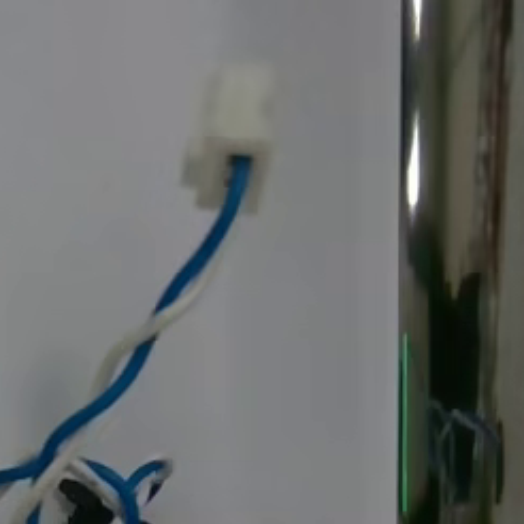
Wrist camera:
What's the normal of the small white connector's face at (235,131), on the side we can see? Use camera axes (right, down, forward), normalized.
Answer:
[0.35, -0.16, -0.93]
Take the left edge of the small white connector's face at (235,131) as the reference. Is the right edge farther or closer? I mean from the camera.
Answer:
farther
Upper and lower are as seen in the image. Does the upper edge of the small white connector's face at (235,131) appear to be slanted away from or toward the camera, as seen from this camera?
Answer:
away from the camera
